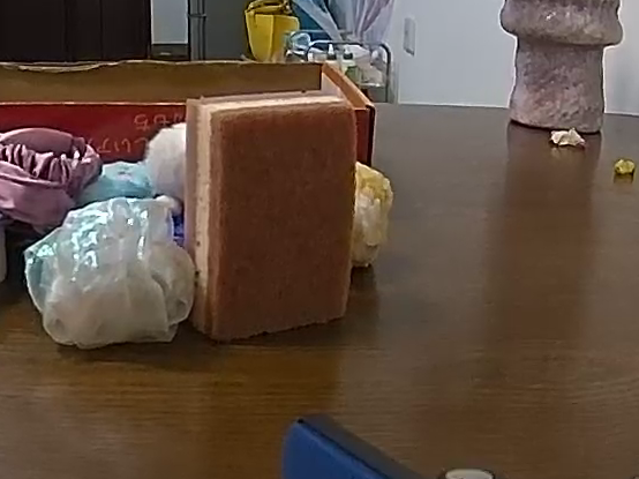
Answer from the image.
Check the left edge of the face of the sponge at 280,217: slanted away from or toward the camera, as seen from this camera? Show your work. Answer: Normal (right, down, forward): (0.52, 0.29, -0.80)
Result: toward
